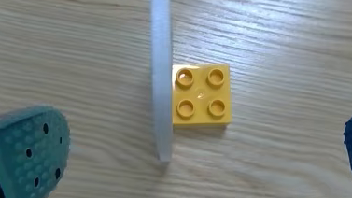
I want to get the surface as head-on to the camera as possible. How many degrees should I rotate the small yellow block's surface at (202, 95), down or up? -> Turn it 2° down
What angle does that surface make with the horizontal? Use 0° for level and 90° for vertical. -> 10°
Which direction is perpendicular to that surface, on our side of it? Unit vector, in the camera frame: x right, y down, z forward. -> [0.00, -0.03, -1.00]
